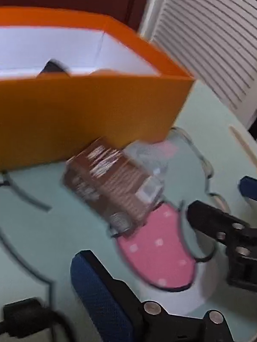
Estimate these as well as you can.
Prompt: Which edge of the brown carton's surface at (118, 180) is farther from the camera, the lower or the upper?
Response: upper

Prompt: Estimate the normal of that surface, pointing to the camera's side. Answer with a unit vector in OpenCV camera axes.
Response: x=0.44, y=-0.63, z=-0.64

